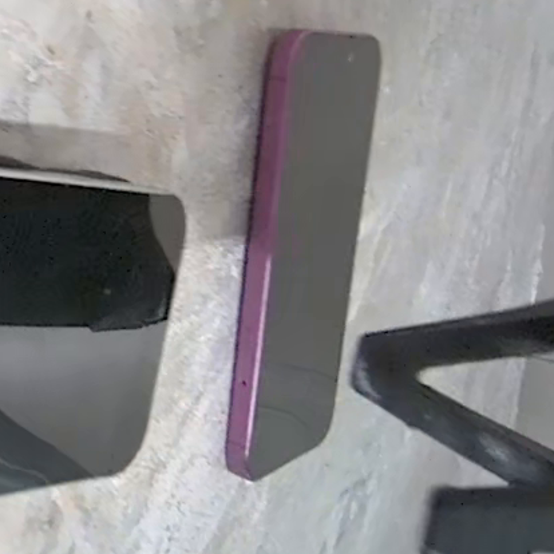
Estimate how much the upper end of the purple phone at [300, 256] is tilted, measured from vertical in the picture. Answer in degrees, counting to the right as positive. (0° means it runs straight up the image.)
6
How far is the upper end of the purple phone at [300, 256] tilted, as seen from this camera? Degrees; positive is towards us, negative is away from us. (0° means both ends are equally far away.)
13
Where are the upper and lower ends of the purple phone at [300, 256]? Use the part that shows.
[325, 31] and [275, 486]
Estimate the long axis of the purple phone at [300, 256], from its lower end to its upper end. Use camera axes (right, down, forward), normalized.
[0.13, -0.96, -0.24]
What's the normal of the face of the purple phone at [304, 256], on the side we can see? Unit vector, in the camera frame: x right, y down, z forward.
[0.90, 0.21, -0.39]
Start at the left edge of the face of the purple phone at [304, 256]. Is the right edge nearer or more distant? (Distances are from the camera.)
More distant.
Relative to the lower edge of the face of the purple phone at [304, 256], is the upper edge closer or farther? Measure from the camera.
Closer.
